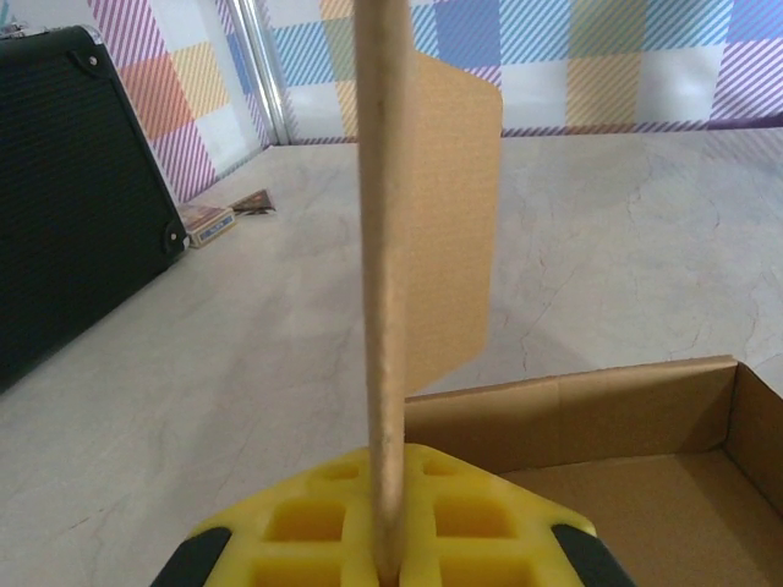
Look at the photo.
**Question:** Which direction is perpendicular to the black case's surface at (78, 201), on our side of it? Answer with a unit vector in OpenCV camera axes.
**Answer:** (0.92, 0.14, -0.37)

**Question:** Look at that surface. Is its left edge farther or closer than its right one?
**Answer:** closer

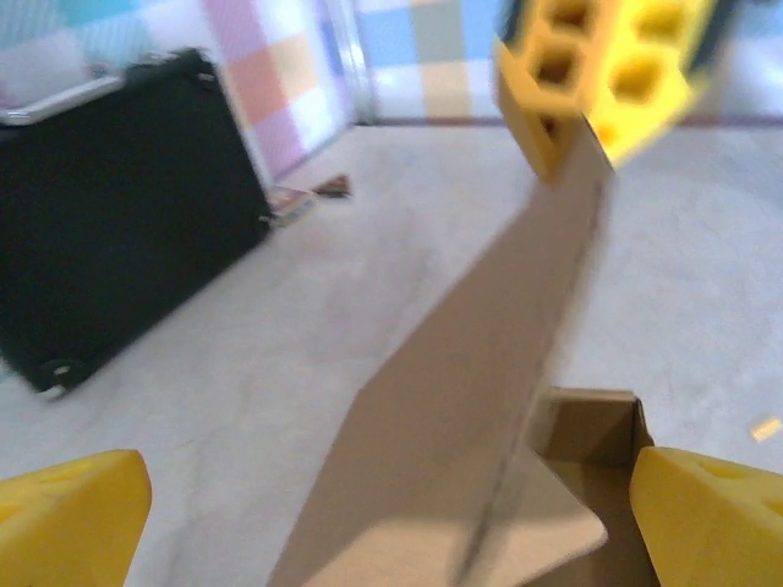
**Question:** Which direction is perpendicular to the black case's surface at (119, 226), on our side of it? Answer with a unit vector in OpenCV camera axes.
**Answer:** (0.83, 0.24, -0.50)

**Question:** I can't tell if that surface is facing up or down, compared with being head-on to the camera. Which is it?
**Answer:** down

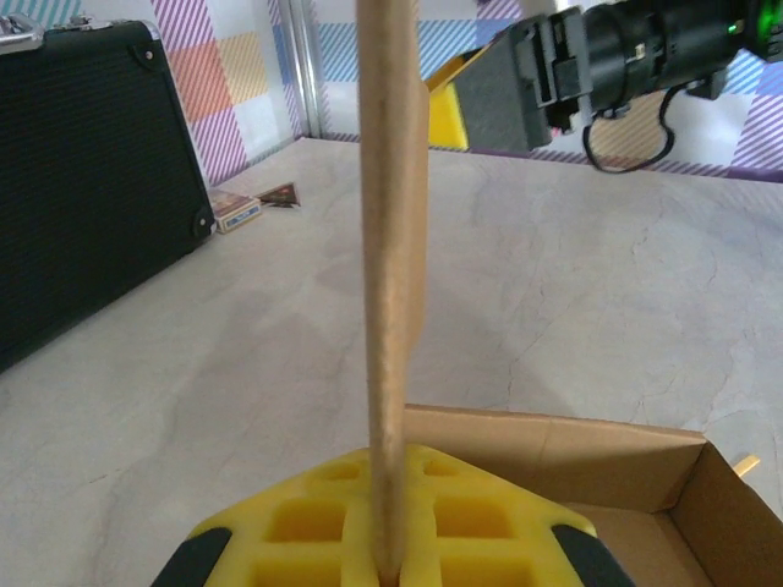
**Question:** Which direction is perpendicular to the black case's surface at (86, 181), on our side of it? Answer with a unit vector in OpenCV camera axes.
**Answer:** (0.89, 0.26, -0.39)

